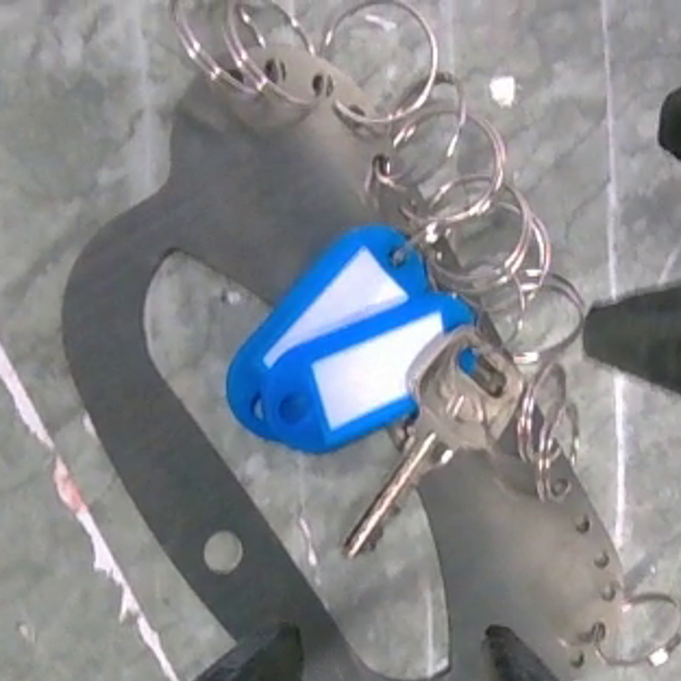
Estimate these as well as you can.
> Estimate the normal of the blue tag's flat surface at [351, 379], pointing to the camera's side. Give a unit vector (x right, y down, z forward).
x=0.35, y=-0.02, z=-0.94
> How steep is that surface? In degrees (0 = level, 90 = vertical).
3 degrees.
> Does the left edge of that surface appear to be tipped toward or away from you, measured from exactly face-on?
Toward.
